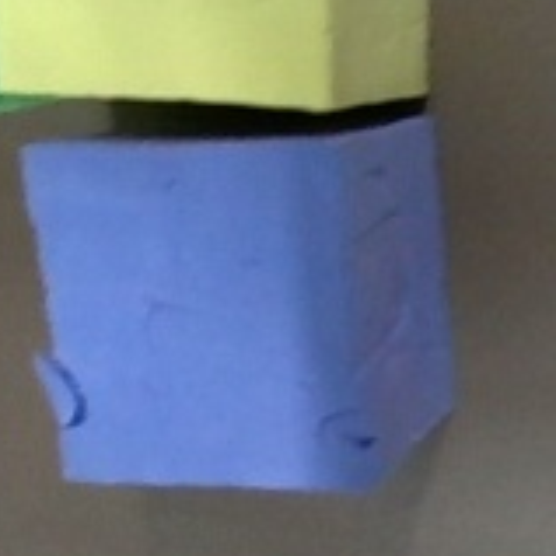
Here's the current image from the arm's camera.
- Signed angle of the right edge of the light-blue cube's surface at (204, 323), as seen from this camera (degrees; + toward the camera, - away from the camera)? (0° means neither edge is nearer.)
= 25
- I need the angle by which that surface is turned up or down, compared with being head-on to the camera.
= 15° down
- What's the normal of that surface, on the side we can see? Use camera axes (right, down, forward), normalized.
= [-0.37, 0.20, -0.91]
